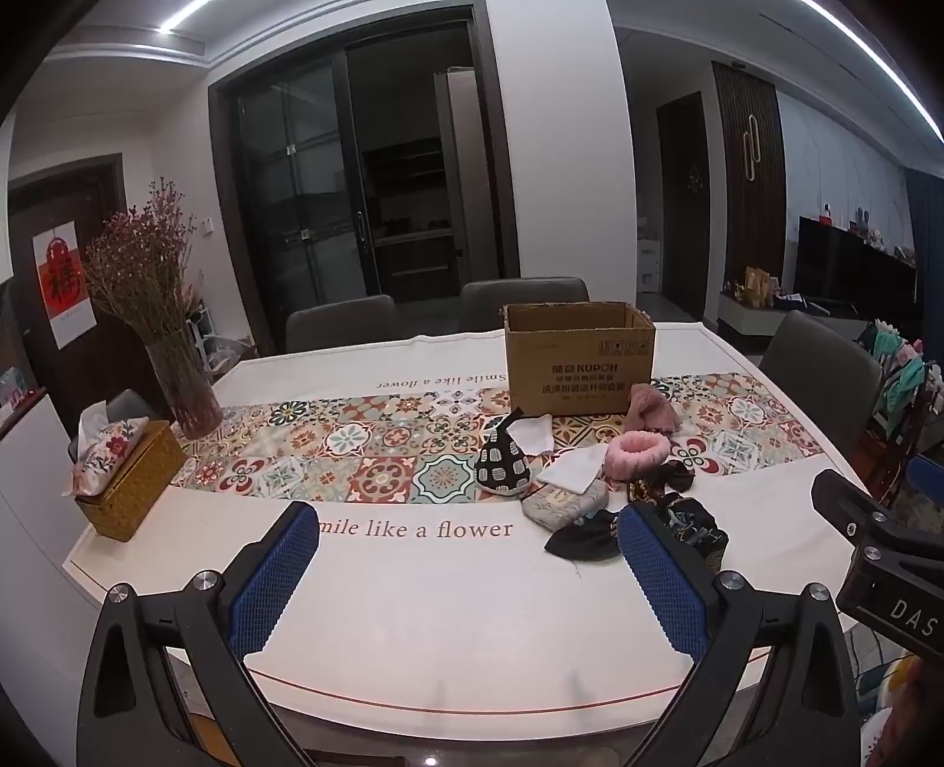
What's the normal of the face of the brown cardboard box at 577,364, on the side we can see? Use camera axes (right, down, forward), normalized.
x=-0.10, y=0.49, z=-0.87
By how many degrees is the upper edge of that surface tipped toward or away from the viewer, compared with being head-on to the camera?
27° toward
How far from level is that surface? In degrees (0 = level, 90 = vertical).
90°
